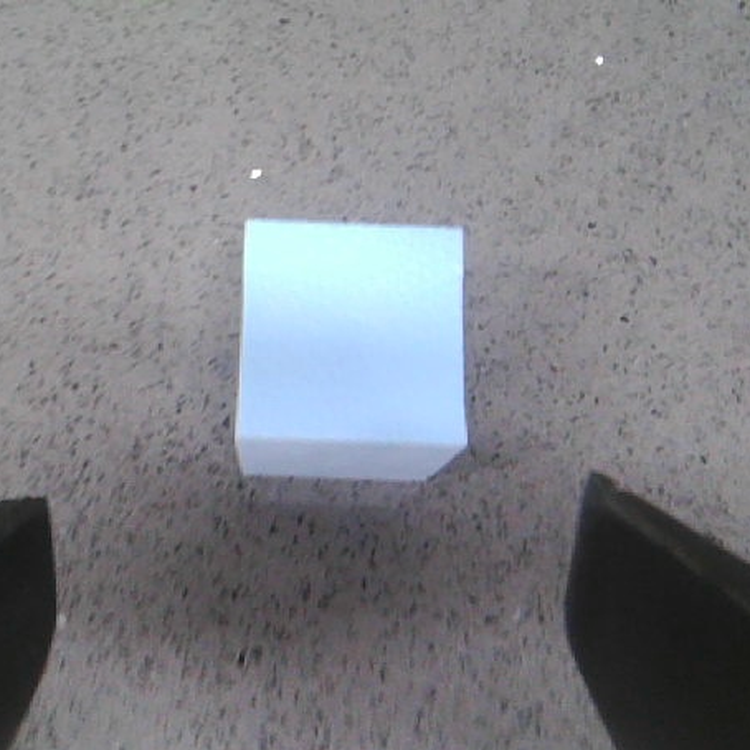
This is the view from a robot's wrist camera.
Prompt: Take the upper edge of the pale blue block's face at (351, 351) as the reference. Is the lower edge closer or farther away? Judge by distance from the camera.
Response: Closer.

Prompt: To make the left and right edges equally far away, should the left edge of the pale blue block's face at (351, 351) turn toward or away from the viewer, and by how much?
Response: Turn it away from the viewer by 5 degrees.

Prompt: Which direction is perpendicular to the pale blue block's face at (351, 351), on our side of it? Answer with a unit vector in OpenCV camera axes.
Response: x=0.11, y=-0.29, z=-0.95

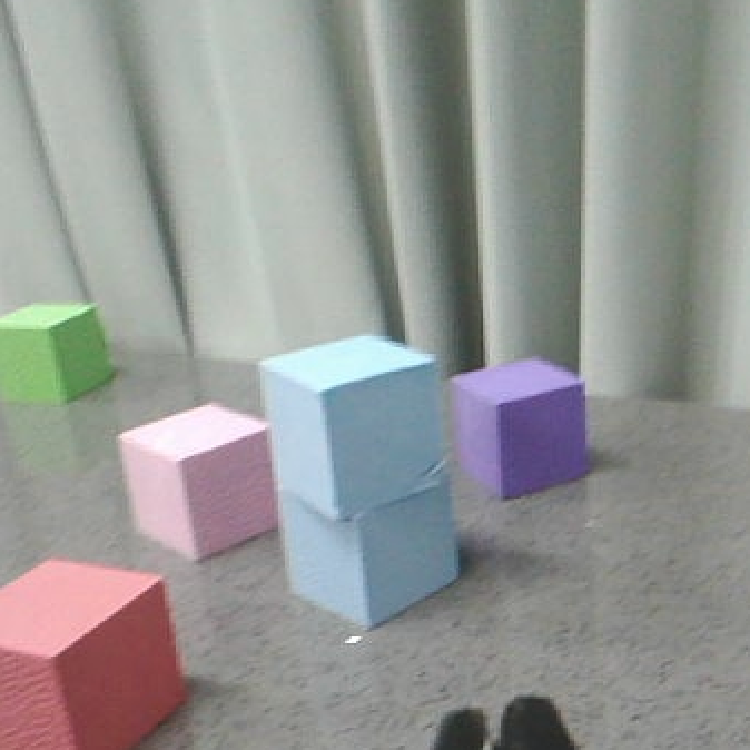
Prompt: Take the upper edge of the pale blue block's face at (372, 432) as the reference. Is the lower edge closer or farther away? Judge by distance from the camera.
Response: Farther away.

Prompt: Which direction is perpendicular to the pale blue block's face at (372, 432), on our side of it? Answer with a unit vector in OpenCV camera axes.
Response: x=0.53, y=0.22, z=-0.82

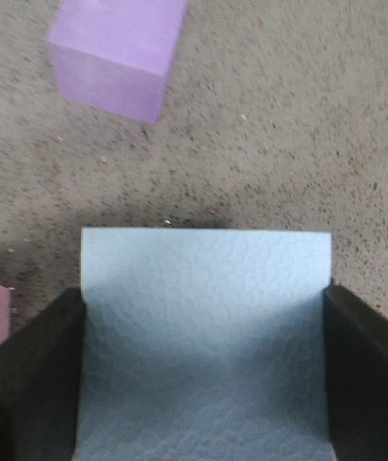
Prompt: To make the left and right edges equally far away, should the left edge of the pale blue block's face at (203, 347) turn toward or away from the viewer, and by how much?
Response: Turn it away from the viewer by 4 degrees.

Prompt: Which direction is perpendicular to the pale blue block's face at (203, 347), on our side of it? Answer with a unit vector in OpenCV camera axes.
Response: x=0.06, y=-0.10, z=-0.99

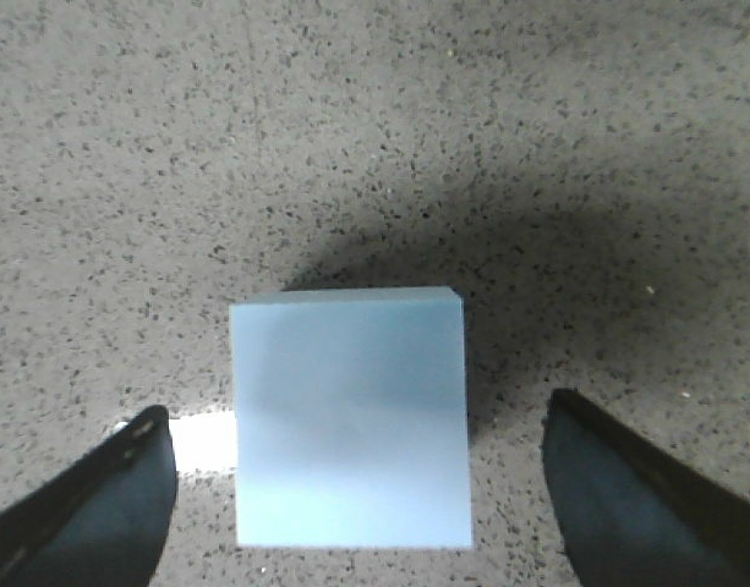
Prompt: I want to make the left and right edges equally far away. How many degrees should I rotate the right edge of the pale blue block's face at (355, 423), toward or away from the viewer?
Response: Turn it away from the viewer by 5 degrees.

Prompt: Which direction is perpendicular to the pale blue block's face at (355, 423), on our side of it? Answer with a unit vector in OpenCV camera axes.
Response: x=-0.06, y=0.02, z=-1.00

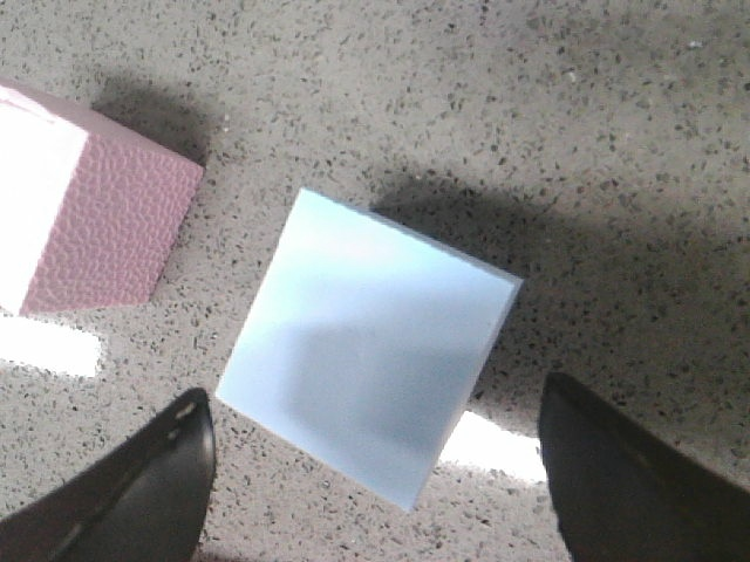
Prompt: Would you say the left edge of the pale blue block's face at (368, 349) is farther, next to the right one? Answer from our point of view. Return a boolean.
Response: True

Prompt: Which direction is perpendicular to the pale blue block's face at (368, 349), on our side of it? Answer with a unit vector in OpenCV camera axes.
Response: x=-0.28, y=0.02, z=-0.96

